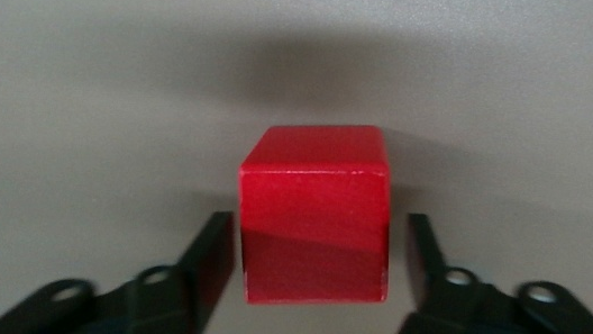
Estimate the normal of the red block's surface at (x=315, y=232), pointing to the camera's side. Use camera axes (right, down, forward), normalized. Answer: [-0.12, 0.36, -0.93]
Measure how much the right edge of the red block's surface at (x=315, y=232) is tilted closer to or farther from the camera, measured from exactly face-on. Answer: 5 degrees closer.
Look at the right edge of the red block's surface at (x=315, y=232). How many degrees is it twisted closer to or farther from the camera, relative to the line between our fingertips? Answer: 0 degrees.
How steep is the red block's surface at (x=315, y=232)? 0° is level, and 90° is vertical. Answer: 0 degrees.
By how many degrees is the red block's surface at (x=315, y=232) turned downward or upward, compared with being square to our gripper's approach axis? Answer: 3 degrees down.
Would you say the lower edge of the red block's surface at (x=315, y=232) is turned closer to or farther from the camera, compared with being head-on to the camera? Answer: Farther.
